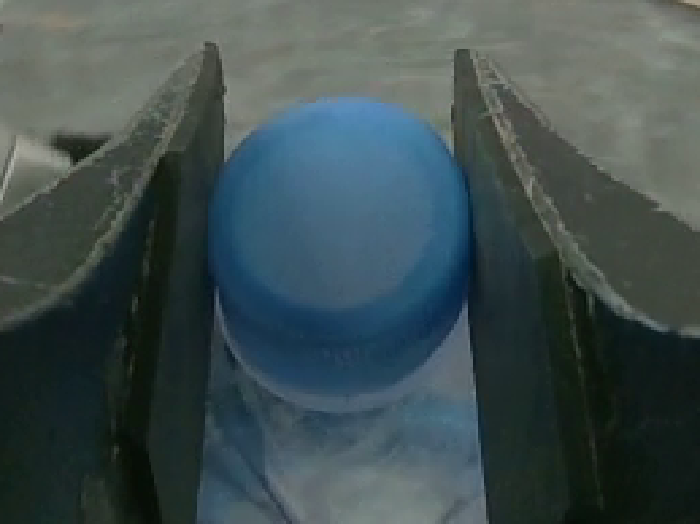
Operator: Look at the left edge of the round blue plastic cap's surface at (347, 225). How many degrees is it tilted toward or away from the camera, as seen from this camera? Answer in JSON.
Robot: {"direction": "away", "degrees": 2}
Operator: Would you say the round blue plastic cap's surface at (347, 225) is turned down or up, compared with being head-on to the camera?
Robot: up
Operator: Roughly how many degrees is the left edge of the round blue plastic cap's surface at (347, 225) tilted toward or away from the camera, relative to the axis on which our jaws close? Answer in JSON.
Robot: {"direction": "away", "degrees": 1}
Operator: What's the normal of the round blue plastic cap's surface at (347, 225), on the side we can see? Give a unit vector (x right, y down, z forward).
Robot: [-0.03, -0.33, -0.94]
